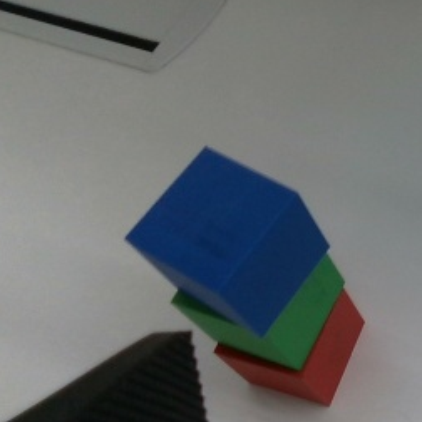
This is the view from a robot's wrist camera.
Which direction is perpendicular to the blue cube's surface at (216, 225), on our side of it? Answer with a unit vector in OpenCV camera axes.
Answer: x=-0.35, y=-0.48, z=-0.80
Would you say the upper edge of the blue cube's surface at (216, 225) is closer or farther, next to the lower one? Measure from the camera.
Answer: farther
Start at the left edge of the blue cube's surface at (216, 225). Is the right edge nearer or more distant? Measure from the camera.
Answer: nearer
